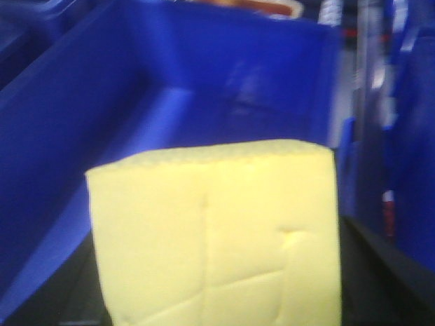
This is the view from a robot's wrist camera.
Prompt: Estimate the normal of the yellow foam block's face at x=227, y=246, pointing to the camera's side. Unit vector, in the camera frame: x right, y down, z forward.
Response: [0.07, 0.01, -1.00]

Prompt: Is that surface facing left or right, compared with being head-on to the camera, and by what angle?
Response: 6° right

